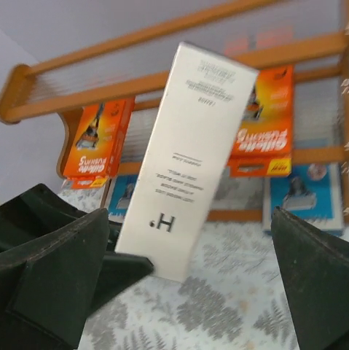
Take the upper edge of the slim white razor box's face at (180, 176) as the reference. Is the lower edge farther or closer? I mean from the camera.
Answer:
farther
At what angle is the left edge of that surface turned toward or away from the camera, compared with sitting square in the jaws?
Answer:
away from the camera by 4°
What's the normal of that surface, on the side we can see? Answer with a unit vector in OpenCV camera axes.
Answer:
[-0.14, 0.19, -0.97]
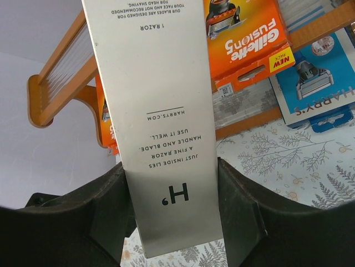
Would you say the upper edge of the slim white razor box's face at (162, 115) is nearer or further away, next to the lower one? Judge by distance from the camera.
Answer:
nearer
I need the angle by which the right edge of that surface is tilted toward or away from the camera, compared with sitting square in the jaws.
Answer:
away from the camera by 9°
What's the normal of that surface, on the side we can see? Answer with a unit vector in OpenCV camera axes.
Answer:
[0.14, 0.25, -0.96]
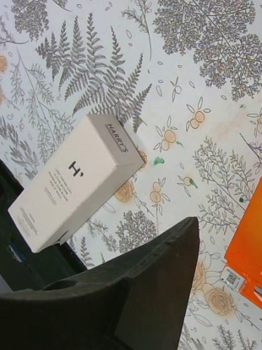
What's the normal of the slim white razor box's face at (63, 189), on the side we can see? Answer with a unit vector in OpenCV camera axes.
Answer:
[-0.70, 0.15, -0.70]
